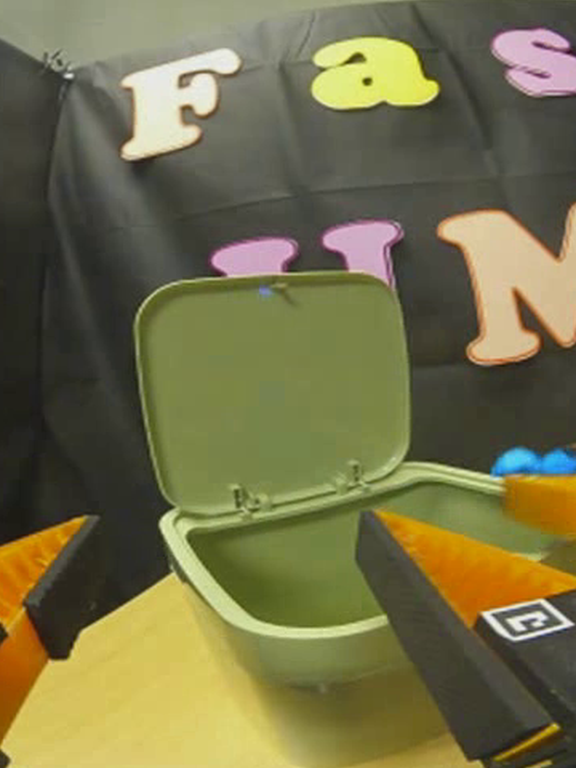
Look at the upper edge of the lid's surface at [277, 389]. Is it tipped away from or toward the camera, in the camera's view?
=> Toward
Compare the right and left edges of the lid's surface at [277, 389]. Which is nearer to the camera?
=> Left
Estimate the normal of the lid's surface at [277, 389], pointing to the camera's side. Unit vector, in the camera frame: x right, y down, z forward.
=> (0.37, 0.12, -0.92)
